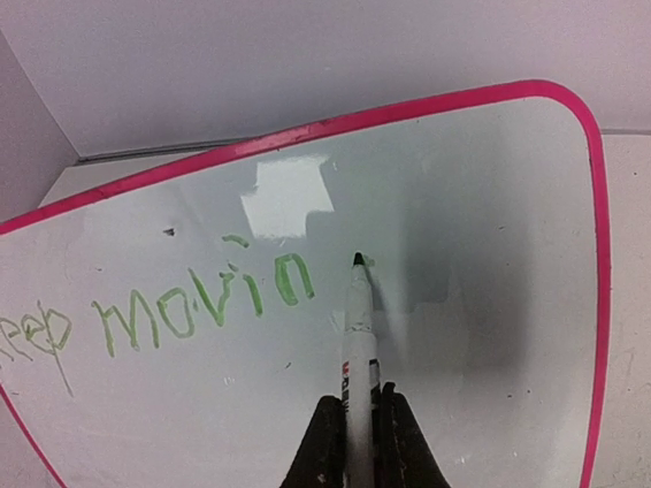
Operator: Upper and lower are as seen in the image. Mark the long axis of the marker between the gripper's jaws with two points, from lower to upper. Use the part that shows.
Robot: column 361, row 487 and column 358, row 252
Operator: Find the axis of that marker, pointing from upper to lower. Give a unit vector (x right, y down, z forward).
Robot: x=-0.07, y=0.46, z=-0.88
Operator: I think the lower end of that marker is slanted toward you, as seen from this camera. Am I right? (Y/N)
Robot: Y
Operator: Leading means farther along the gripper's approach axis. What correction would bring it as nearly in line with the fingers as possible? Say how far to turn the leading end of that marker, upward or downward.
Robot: Turn it 3 degrees upward
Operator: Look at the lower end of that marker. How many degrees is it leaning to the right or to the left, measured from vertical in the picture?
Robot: 1 degree to the right
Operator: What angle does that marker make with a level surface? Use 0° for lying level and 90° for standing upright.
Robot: 25 degrees
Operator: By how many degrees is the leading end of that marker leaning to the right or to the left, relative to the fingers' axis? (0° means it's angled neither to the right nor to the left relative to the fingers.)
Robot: 0 degrees
